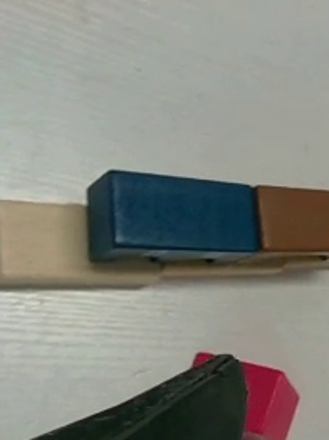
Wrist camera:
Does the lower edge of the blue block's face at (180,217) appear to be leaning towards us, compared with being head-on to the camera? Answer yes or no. yes
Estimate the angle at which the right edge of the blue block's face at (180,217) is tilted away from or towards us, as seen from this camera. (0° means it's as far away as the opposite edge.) 24 degrees away from us
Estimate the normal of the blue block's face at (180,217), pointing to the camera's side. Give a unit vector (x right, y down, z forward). [0.38, -0.22, -0.90]
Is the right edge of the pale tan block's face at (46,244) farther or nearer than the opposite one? farther
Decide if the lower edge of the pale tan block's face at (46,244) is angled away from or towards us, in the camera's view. towards us
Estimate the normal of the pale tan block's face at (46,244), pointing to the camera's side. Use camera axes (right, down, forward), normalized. [0.39, -0.20, -0.90]
